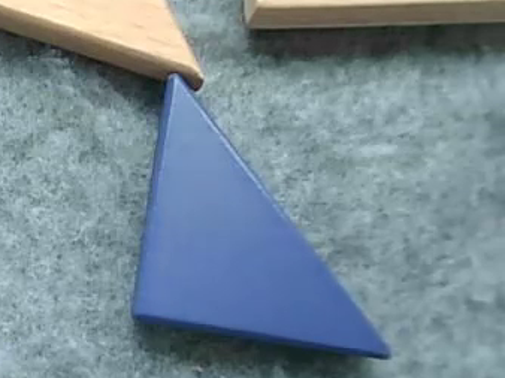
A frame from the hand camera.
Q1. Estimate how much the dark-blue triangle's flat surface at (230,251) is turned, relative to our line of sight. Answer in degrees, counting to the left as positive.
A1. -13

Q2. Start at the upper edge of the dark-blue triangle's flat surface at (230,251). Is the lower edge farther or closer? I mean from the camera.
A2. Closer

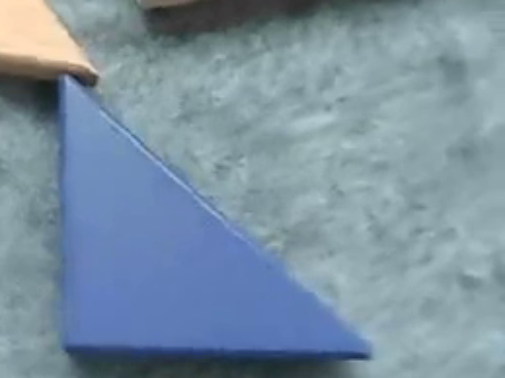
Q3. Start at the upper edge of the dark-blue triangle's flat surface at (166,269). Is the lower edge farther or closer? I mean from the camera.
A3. Closer

